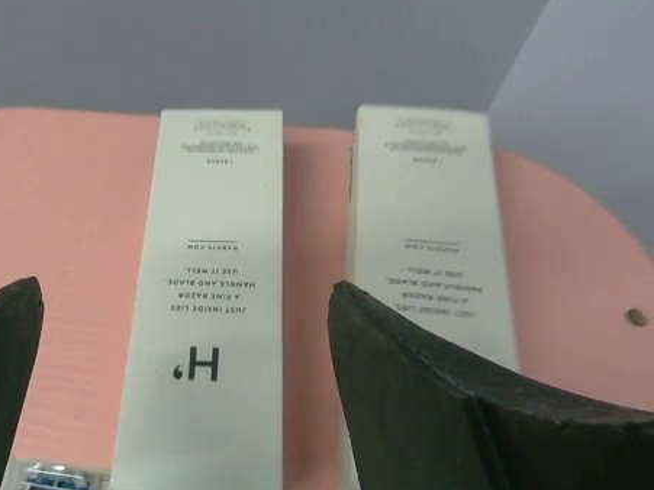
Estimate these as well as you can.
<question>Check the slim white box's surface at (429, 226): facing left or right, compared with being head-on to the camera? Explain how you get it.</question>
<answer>Normal (right, down, forward): [0.11, -0.48, -0.87]
Result: Right</answer>
